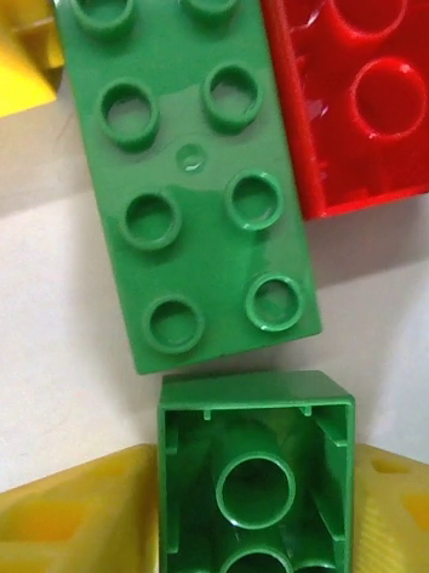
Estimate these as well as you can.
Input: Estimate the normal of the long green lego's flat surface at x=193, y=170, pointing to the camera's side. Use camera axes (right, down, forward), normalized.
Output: (0.07, 0.06, -1.00)
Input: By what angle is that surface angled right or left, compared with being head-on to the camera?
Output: 2 deg right
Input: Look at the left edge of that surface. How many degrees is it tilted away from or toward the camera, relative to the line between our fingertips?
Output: 8 deg toward
